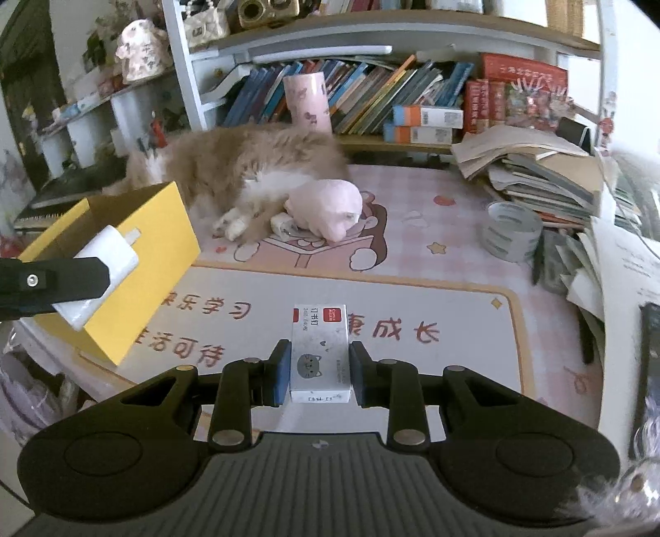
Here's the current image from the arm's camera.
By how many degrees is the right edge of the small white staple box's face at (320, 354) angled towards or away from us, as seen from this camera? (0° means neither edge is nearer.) 2° towards us
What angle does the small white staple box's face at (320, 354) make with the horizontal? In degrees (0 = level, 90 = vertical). 15°
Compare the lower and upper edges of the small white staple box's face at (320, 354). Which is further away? the upper edge
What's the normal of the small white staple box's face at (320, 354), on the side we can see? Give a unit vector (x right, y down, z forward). x=-0.01, y=-0.60, z=-0.80
